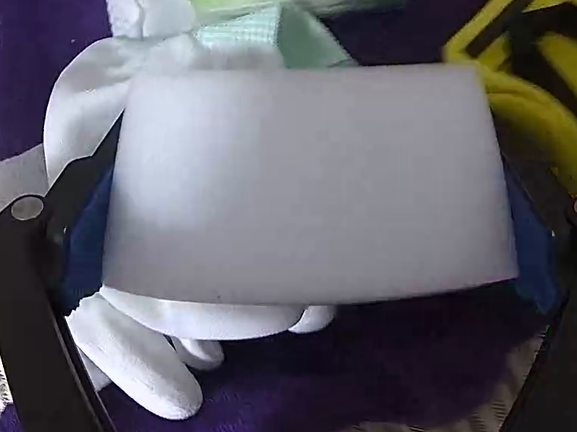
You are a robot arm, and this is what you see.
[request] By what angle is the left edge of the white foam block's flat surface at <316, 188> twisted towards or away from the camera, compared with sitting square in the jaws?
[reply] 0 degrees.
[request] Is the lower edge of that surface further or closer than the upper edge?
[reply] Closer.
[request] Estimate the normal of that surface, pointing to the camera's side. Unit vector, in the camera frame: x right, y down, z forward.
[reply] [-0.03, -0.11, -0.99]
